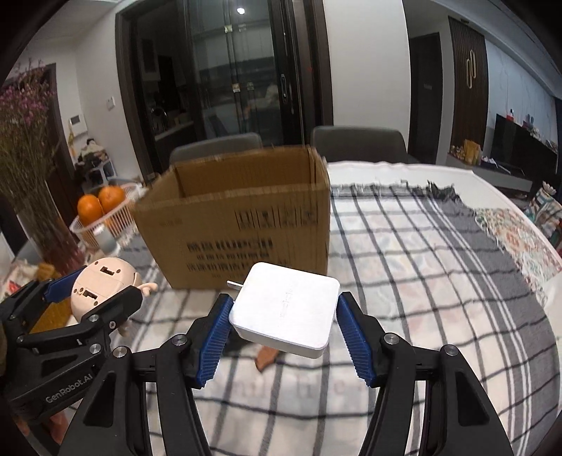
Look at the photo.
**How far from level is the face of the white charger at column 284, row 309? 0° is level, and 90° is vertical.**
13 degrees

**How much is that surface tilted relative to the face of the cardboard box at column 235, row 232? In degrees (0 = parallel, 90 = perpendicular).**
78 degrees

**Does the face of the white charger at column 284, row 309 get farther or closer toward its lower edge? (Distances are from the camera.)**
closer

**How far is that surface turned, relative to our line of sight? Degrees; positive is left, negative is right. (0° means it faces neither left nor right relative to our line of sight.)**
1

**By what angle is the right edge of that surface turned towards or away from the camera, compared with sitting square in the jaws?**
towards the camera by 2 degrees

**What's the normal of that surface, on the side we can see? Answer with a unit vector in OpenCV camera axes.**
x=-0.03, y=-0.66, z=-0.75

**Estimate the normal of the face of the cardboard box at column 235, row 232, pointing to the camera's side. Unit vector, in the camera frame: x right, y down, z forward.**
x=-0.03, y=0.59, z=-0.81

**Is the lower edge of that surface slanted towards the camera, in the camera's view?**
no

